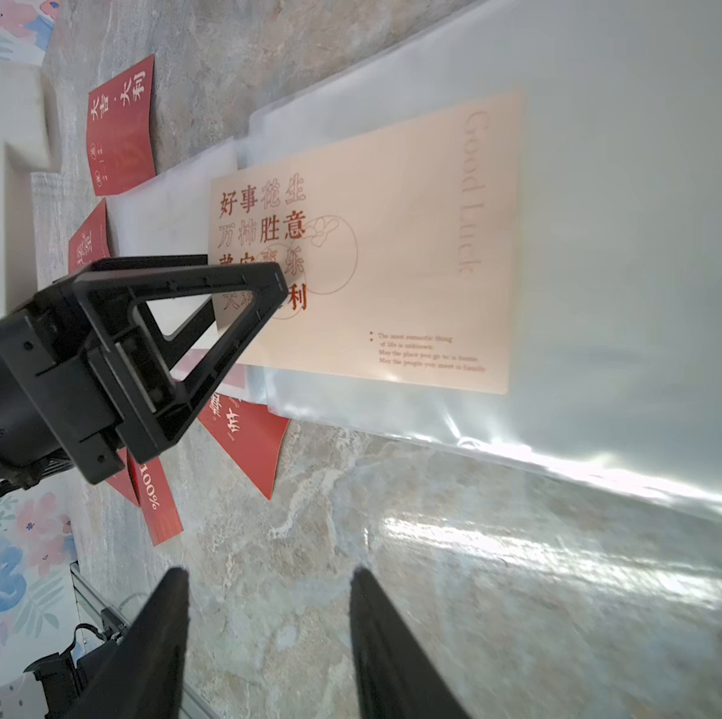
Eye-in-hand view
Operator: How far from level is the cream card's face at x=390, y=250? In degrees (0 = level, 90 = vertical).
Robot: 5°.
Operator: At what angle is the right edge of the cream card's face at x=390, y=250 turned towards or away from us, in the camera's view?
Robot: Towards by 26°.
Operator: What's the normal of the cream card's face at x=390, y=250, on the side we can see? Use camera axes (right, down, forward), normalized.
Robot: (-0.51, 0.16, -0.85)
